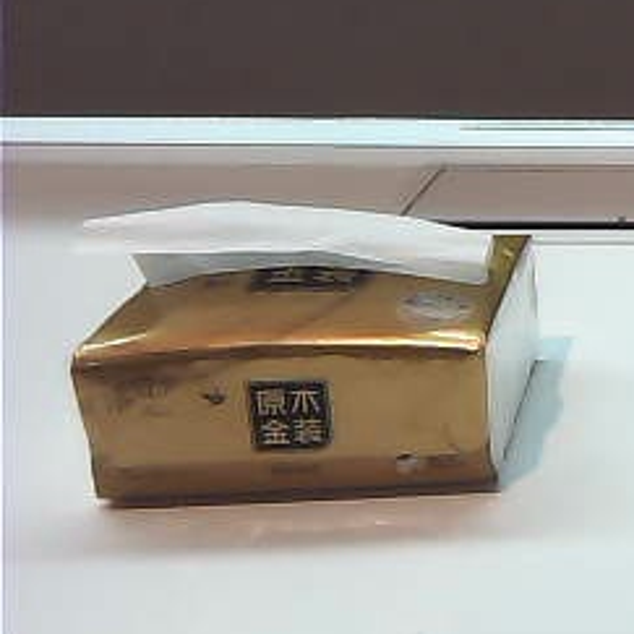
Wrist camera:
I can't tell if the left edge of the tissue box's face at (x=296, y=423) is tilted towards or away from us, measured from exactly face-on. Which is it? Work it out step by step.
Normal (right, down, forward): [-0.28, 0.43, -0.86]
Result: away
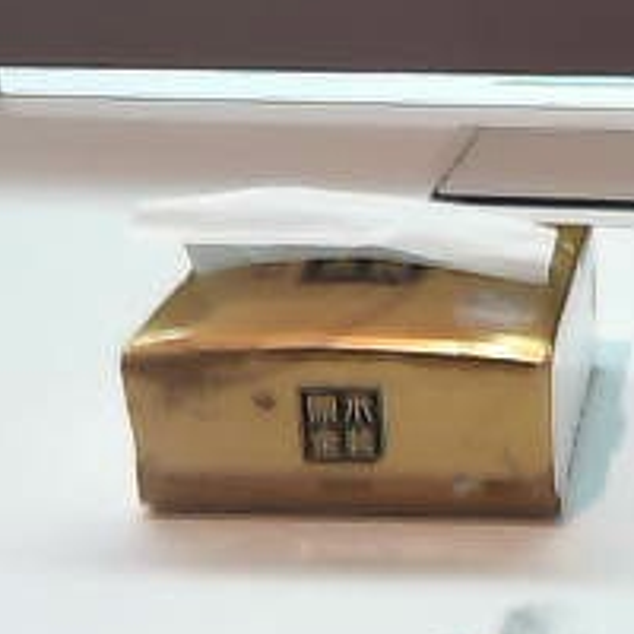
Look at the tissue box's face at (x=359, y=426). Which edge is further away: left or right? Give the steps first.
Normal (right, down, forward): [-0.28, 0.45, -0.85]
Result: left
